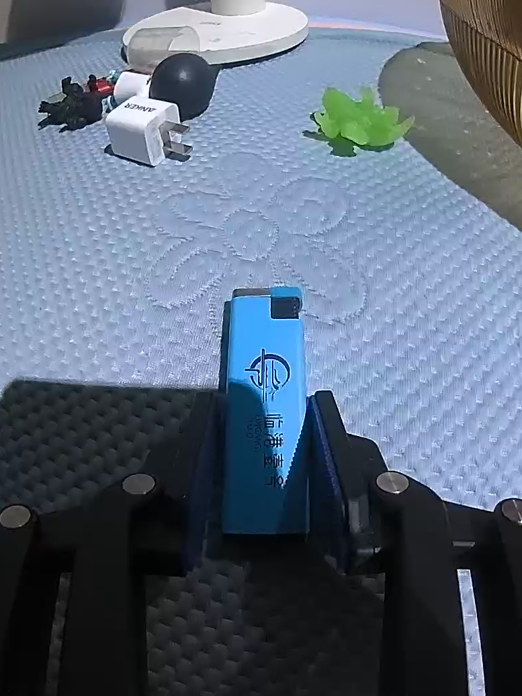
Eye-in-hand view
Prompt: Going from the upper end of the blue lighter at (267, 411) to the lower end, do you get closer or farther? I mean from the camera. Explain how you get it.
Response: Ends: lower (267, 533); upper (266, 287)
Axis, upper to lower (right, down, forward): [0.00, 0.90, -0.43]
Result: Closer

